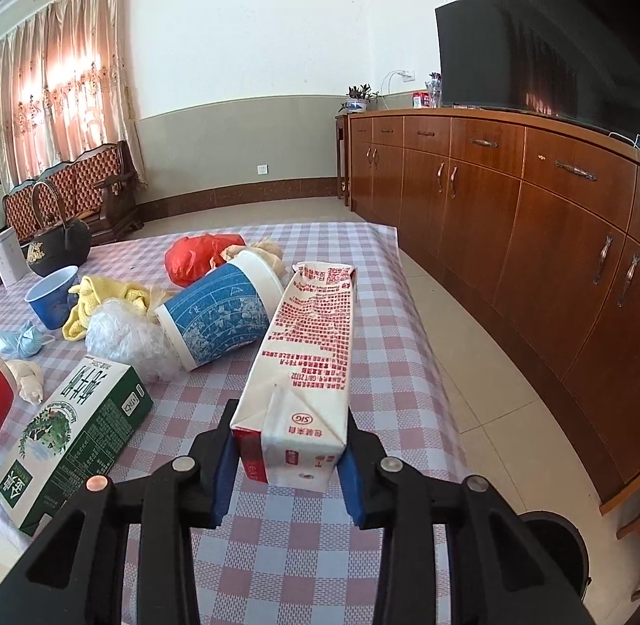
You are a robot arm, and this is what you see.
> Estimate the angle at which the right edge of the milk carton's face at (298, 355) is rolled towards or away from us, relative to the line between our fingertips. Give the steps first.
Normal (right, down, forward): (-0.02, -0.84, -0.54)
Line between the fingertips: (0.99, 0.01, 0.12)
Result: towards us by 5 degrees
